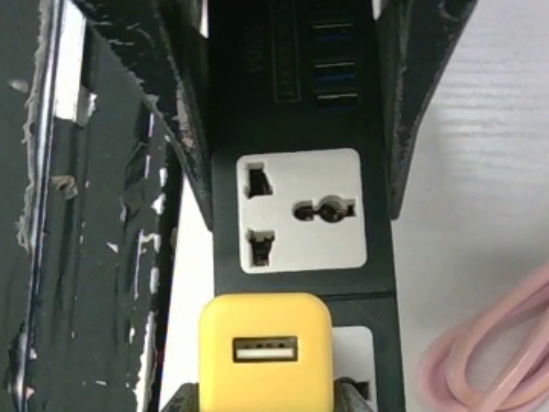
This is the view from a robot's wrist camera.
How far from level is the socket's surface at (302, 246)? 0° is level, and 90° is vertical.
13°.

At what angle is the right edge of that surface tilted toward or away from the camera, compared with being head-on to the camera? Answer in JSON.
{"direction": "toward", "degrees": 1}

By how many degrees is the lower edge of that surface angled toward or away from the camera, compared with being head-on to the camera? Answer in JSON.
{"direction": "toward", "degrees": 16}

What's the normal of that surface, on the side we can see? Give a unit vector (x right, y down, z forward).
(-0.06, -0.34, -0.94)

